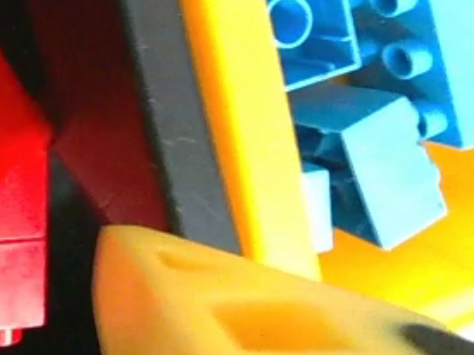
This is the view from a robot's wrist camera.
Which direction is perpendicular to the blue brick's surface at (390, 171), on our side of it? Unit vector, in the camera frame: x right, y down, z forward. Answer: (0.56, 0.24, -0.80)
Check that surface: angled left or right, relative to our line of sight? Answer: right
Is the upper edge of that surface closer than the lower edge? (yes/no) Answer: yes
